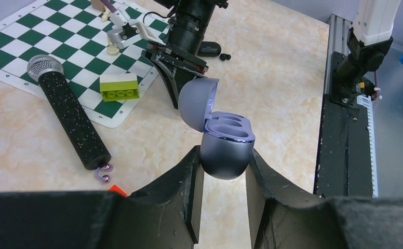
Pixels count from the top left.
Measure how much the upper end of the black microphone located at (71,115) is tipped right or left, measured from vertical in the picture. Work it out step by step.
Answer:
Ends: upper (36,55); lower (102,167)
Result: 30° left.
